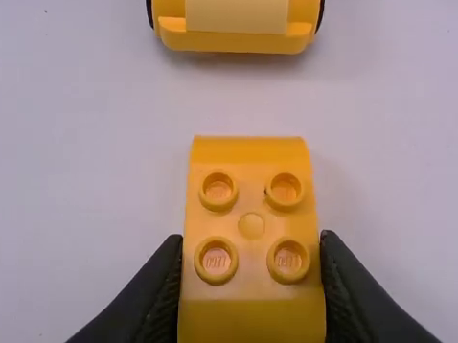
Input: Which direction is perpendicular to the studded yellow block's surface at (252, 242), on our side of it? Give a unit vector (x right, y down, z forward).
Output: (0.01, -0.35, -0.94)
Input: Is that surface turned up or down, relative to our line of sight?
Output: up
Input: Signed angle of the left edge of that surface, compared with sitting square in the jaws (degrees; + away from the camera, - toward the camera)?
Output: -4
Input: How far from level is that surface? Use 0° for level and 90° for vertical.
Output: 3°
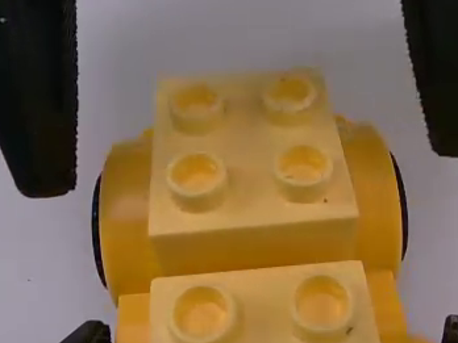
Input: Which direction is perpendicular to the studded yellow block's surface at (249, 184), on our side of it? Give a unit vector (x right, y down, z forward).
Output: (-0.11, -0.55, -0.83)
